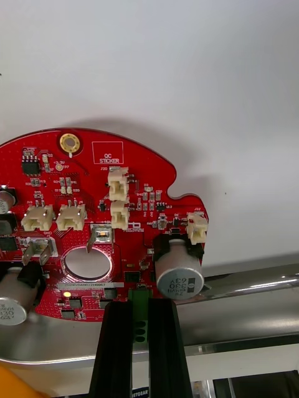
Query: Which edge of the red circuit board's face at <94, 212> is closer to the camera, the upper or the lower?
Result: Upper.
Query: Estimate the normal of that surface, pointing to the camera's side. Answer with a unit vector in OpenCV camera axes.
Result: x=0.04, y=0.48, z=-0.87
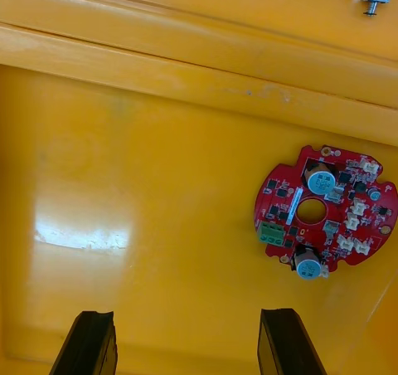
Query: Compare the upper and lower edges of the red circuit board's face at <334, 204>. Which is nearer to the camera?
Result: Upper.
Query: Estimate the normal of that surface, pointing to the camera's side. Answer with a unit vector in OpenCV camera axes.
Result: x=-0.14, y=0.41, z=-0.90
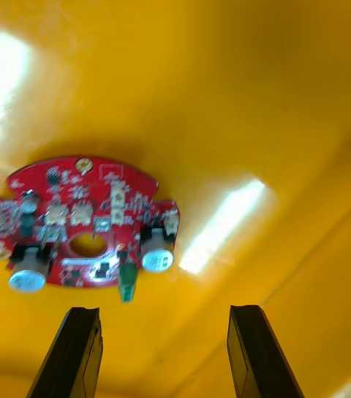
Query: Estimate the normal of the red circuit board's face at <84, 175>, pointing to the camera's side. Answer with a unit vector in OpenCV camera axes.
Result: x=0.15, y=0.61, z=-0.78
